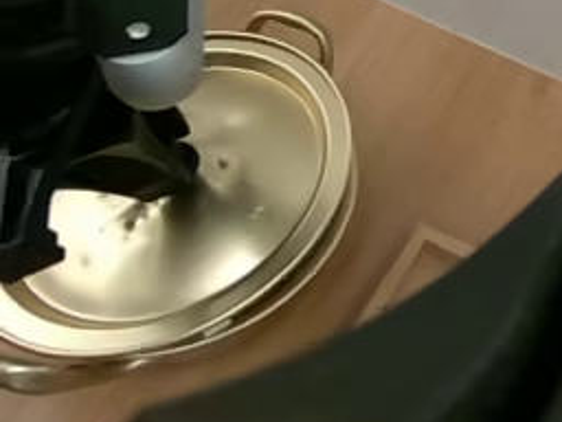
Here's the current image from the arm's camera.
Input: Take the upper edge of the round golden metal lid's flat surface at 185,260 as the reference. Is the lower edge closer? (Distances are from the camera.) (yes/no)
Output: yes
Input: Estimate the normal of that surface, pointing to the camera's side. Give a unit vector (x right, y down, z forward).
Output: (-0.07, -0.46, -0.88)
